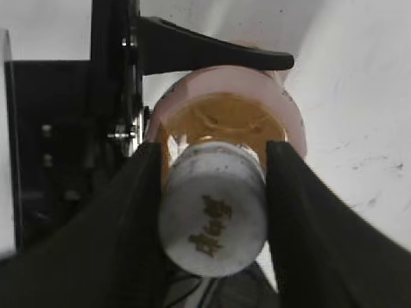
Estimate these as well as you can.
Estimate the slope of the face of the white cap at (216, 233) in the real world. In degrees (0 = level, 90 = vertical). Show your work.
Normal (right, down, forward): x=-0.09, y=0.25, z=-0.96
Up: x=-0.13, y=0.36, z=-0.92
Result: 7°
